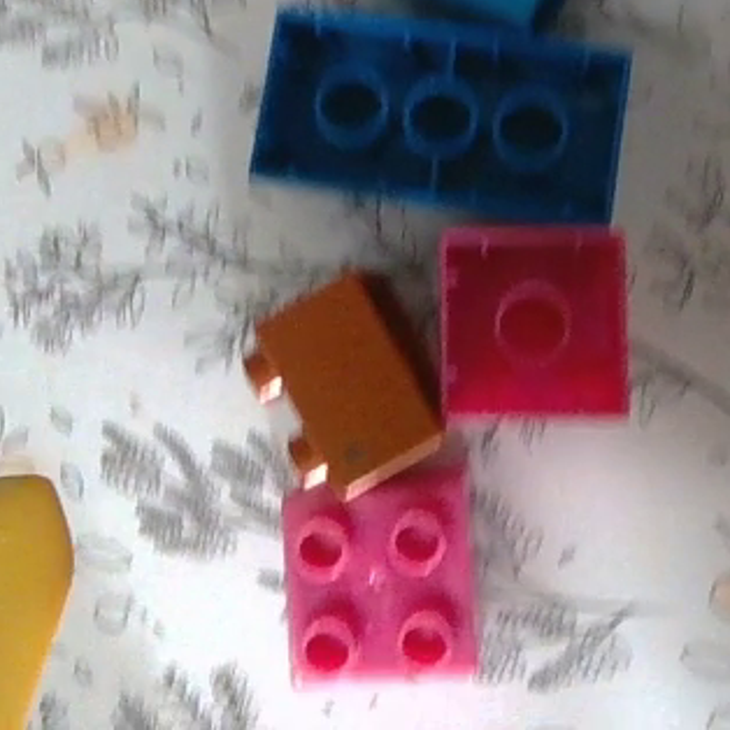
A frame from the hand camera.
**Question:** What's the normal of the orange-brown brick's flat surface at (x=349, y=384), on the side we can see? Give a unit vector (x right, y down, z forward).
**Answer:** (-0.20, 0.08, -0.98)

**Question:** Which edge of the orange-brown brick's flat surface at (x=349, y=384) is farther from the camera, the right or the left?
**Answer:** The left edge

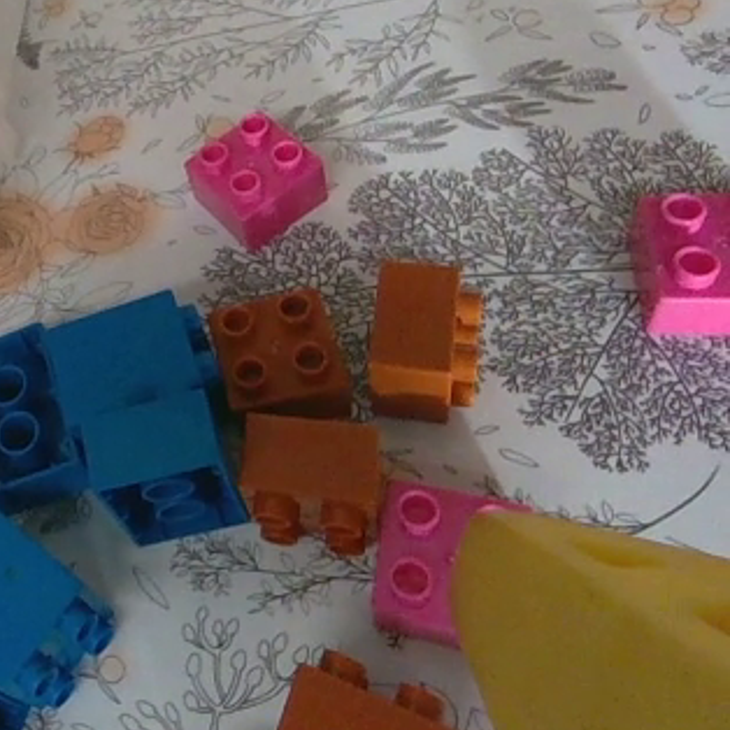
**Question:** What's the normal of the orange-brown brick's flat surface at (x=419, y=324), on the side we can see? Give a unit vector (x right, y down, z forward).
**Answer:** (-0.03, -0.43, -0.90)

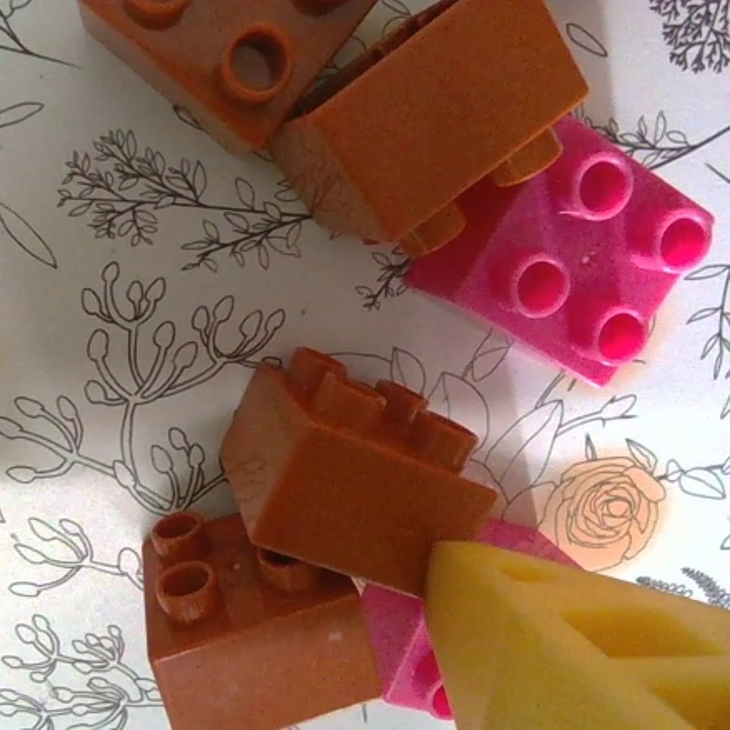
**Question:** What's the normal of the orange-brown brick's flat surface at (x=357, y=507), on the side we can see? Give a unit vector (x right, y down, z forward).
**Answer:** (0.31, 0.26, -0.91)

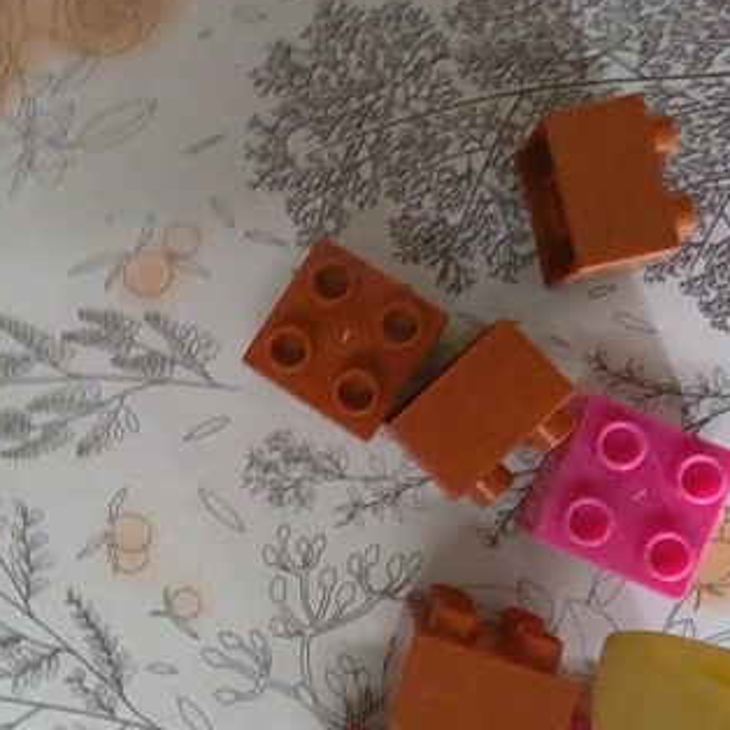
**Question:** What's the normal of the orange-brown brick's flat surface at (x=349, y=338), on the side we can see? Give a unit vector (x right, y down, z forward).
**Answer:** (-0.04, 0.02, -1.00)

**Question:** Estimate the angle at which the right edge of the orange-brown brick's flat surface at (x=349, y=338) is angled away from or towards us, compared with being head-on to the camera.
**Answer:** Towards us by 3 deg

